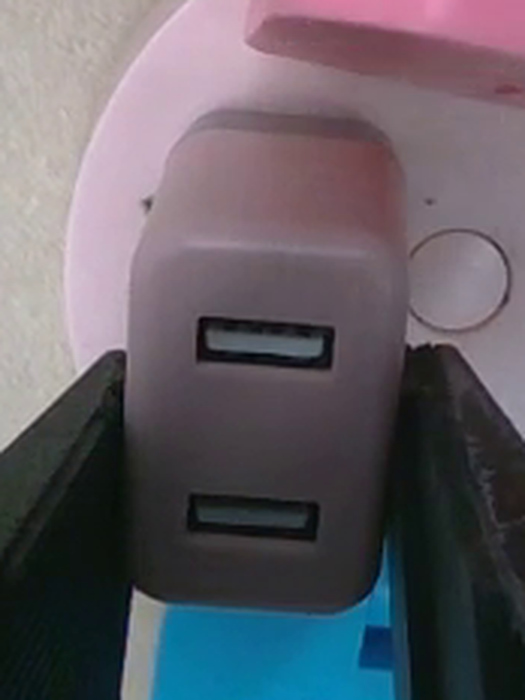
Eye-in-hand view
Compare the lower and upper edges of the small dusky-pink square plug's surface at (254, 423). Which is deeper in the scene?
Lower.

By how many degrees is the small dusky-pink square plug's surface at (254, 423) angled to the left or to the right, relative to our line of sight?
0 degrees.

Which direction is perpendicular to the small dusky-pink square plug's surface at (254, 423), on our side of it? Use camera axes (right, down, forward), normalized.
x=0.01, y=0.34, z=-0.94

